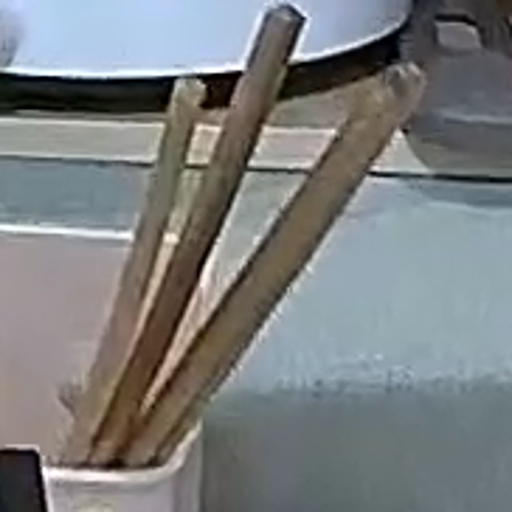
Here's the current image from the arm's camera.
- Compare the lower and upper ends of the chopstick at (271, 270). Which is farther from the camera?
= lower
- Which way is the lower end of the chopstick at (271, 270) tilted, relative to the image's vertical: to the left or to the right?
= left
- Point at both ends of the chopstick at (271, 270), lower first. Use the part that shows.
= (125, 474) and (413, 63)
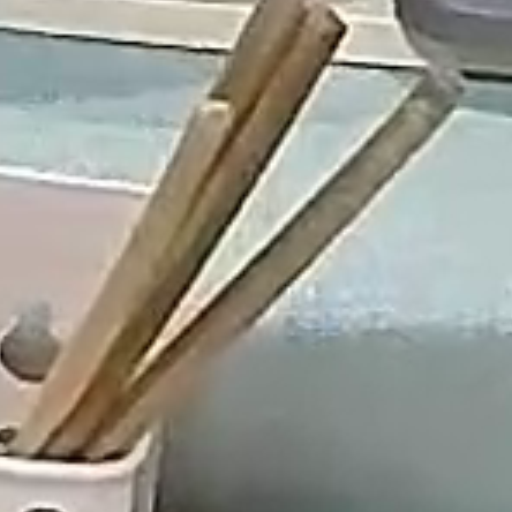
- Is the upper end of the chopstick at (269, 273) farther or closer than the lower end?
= closer
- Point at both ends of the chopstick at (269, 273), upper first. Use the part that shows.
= (452, 82) and (82, 459)
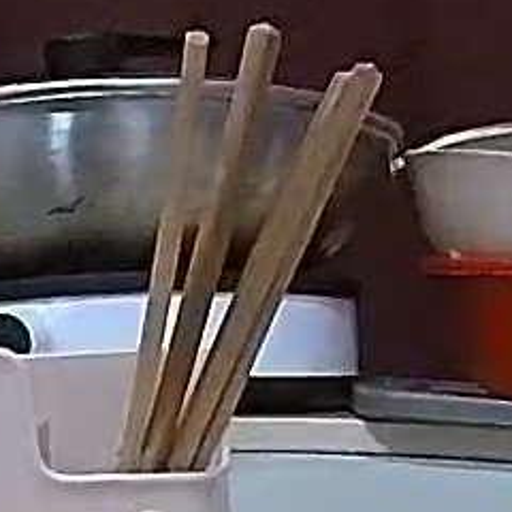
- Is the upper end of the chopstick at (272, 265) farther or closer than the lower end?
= closer
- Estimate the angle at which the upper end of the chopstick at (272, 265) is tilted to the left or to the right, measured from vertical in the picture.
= 24° right
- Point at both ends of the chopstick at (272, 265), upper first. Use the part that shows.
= (365, 62) and (179, 473)
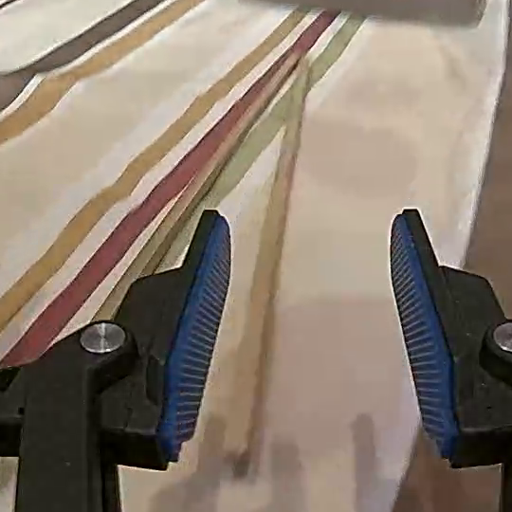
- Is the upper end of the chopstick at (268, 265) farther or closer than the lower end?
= farther
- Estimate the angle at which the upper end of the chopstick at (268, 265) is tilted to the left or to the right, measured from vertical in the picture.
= 10° right
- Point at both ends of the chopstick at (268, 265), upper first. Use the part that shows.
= (303, 63) and (234, 465)
